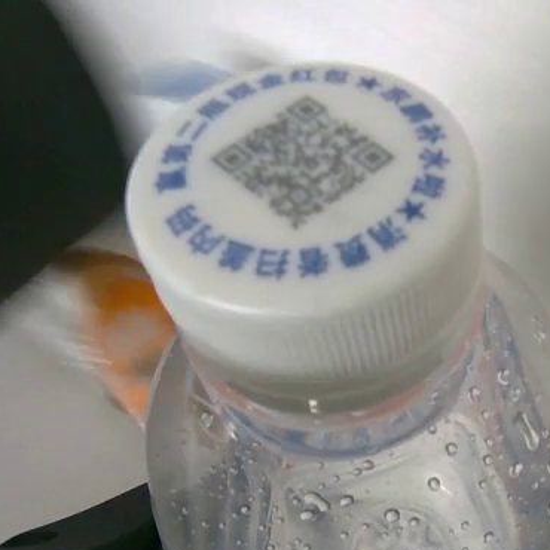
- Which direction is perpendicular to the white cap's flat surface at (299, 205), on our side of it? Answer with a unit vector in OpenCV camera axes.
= [-0.23, -0.58, -0.78]
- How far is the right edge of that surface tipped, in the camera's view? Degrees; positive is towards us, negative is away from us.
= 15
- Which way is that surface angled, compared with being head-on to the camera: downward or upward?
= up
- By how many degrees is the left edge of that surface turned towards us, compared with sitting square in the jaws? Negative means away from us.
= -2
